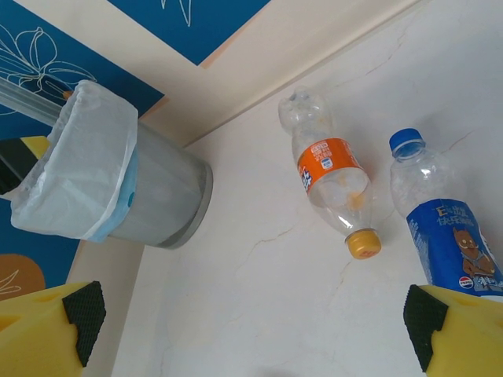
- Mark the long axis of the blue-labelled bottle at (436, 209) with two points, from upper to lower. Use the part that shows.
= (401, 130) and (475, 300)
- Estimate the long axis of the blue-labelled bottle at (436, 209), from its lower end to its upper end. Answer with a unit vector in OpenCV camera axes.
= [0.05, -0.74, 0.67]
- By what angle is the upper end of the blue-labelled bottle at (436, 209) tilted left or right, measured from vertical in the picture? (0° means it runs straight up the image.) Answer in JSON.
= {"direction": "left", "degrees": 24}
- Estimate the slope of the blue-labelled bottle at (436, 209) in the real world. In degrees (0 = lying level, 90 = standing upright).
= 9 degrees
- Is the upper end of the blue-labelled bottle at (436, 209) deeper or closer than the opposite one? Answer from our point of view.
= deeper
